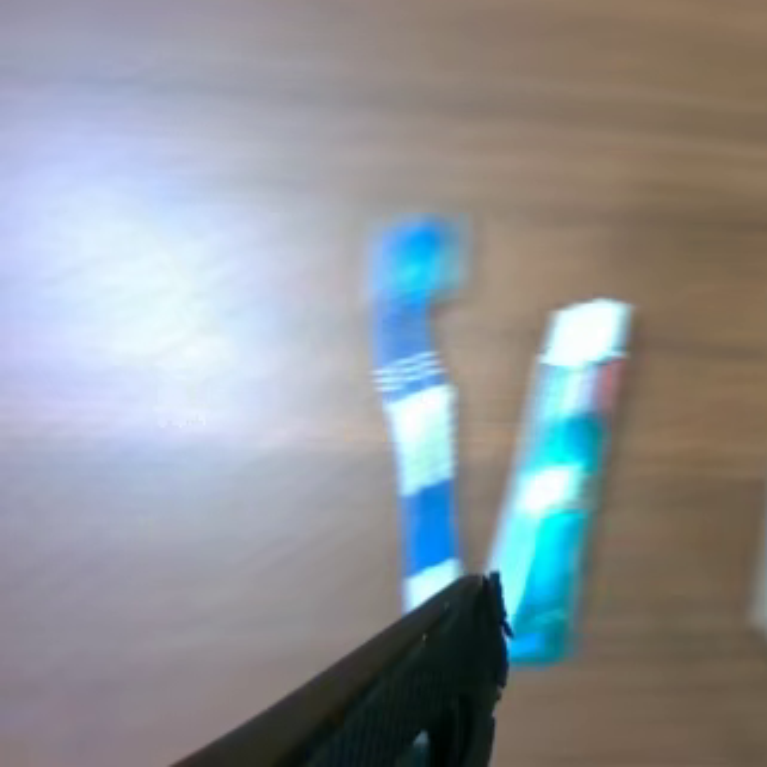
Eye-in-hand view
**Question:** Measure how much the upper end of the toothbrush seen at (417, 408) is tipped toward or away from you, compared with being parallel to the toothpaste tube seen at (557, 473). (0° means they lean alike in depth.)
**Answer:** Away by 5°.

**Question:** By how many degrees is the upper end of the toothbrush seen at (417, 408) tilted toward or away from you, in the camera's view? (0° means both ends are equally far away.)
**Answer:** Away by 3°.

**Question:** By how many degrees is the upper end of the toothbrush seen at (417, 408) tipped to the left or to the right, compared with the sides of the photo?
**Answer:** Left by 6°.

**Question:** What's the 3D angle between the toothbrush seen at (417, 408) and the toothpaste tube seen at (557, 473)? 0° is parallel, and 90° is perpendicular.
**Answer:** 17°.

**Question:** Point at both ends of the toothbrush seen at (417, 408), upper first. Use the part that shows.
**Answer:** (399, 217) and (436, 603)

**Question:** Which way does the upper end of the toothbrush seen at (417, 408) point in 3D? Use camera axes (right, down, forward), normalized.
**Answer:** x=-0.09, y=-0.99, z=0.09

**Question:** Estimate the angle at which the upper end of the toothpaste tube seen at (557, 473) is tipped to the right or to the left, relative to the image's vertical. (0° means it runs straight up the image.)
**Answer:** Right by 10°.

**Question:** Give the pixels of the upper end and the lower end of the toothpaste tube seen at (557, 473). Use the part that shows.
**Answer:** (591, 295) and (522, 668)

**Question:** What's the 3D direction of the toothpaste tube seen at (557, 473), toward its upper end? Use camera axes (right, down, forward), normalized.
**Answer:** x=0.18, y=-0.98, z=-0.01

